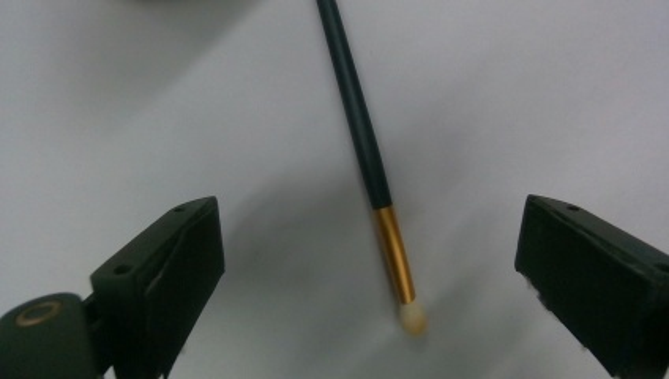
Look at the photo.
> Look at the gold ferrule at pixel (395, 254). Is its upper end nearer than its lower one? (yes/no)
yes
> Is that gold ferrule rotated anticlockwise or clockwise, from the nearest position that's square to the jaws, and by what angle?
15° anticlockwise
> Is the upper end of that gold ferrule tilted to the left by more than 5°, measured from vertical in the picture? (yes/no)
yes
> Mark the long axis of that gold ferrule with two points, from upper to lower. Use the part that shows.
(383, 207) and (407, 303)
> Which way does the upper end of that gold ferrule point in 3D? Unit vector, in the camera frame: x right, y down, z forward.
[-0.26, -0.96, -0.10]
